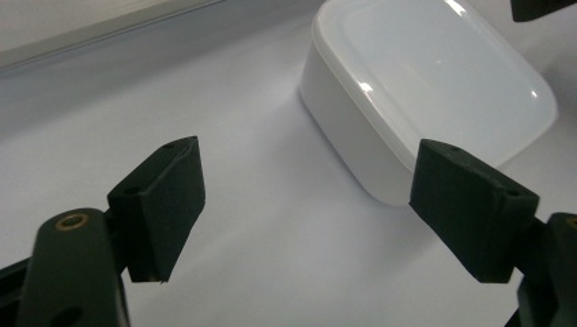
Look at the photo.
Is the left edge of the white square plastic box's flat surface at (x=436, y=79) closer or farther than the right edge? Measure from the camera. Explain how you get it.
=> Normal (right, down, forward): (0.18, -0.38, -0.91)
Result: Closer.
